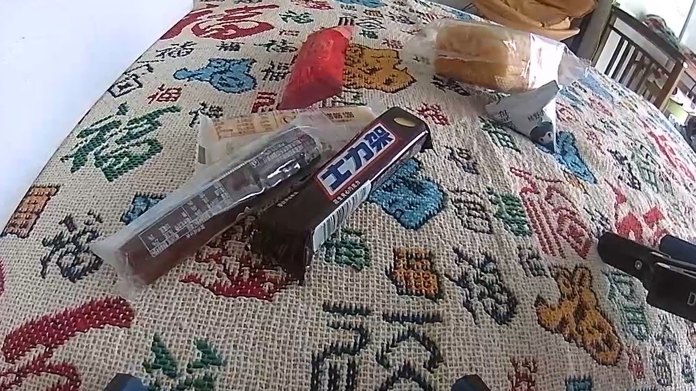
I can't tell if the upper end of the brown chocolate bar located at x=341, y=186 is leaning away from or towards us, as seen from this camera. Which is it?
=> Away from us.
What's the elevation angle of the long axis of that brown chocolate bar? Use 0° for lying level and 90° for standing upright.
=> 11°.
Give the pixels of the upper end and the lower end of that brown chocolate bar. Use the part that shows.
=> x=414, y=111 and x=269, y=263
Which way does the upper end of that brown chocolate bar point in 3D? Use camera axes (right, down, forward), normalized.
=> [0.58, -0.63, 0.52]
